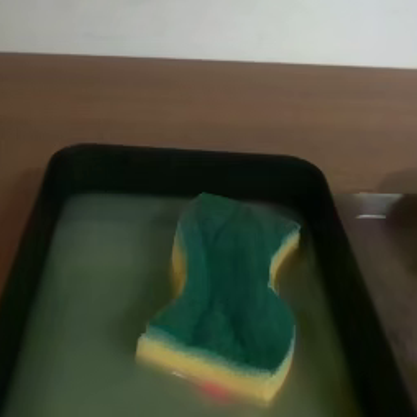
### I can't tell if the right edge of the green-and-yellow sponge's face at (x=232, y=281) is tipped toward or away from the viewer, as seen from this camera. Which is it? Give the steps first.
Normal (right, down, forward): (0.11, -0.75, -0.65)
Result: Away.

